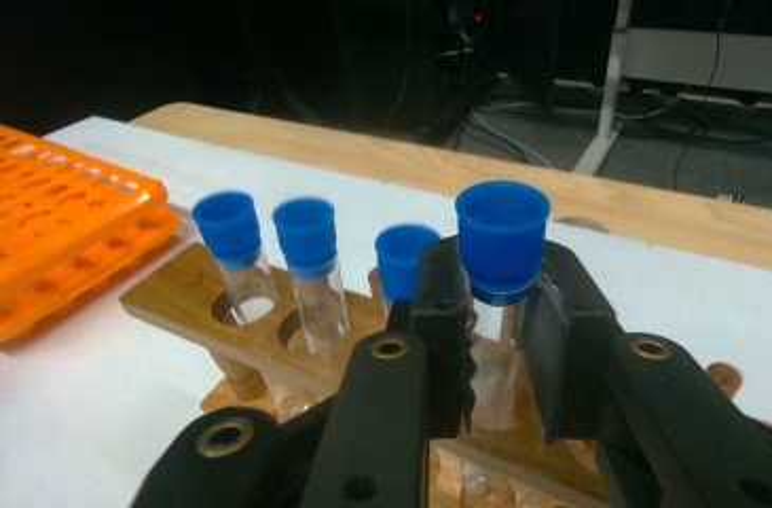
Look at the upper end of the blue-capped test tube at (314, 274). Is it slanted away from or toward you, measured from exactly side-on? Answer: Toward
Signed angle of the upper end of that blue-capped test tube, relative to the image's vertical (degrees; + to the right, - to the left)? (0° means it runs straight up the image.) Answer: -13
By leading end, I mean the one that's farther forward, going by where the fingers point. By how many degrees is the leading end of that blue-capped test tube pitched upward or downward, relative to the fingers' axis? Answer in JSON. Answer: {"direction": "down", "degrees": 73}
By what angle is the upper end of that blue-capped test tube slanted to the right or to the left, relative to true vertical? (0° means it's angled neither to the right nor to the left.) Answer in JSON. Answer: {"direction": "right", "degrees": 5}
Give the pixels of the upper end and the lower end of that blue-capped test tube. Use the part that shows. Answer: (297, 198) and (331, 349)
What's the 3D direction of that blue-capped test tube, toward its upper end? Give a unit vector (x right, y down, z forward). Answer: x=-0.09, y=-0.82, z=-0.57
